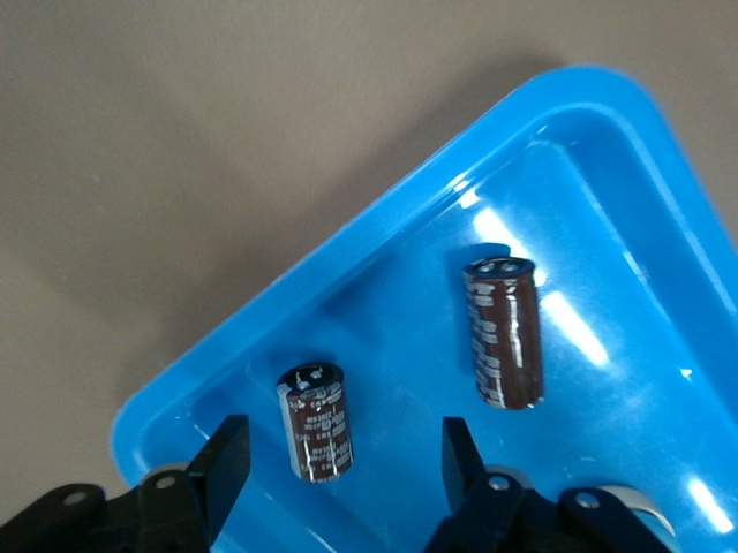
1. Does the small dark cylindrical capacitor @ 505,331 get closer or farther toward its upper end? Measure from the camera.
Closer.
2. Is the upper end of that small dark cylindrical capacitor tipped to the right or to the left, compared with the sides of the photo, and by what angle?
3° left.
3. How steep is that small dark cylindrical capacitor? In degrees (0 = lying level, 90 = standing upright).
2°.
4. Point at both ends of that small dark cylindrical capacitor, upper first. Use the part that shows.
501,257 and 509,408
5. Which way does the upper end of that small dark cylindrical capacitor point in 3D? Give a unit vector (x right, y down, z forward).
(-0.15, -0.93, -0.32)
